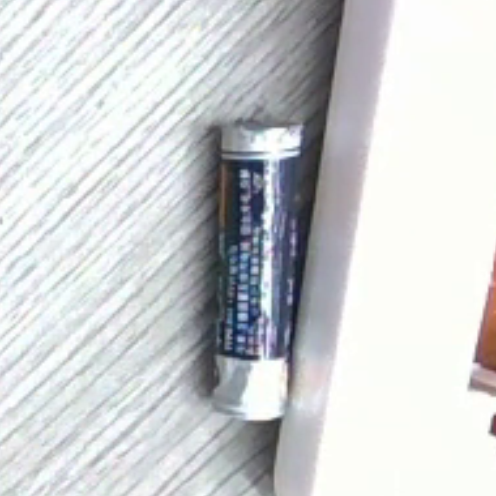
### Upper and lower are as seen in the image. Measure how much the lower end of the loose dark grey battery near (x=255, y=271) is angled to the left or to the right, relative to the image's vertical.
1 degree left.

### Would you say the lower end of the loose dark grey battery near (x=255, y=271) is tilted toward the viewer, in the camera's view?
No.

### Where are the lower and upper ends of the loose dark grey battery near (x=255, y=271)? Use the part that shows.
(x=252, y=420) and (x=258, y=119)

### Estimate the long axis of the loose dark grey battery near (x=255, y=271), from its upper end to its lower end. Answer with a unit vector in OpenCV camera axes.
x=0.01, y=0.98, z=0.22

